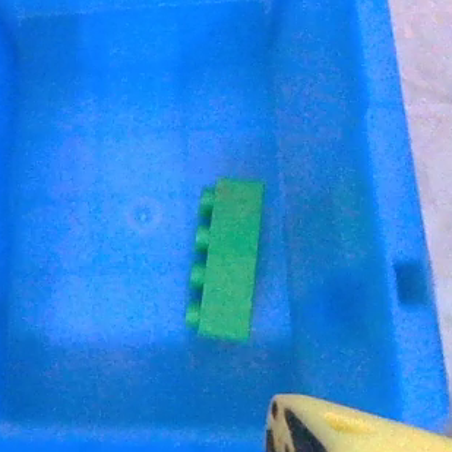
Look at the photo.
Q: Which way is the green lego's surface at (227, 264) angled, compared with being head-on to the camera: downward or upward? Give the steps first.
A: Normal (right, down, forward): (0.04, -0.24, -0.97)
Result: Upward.
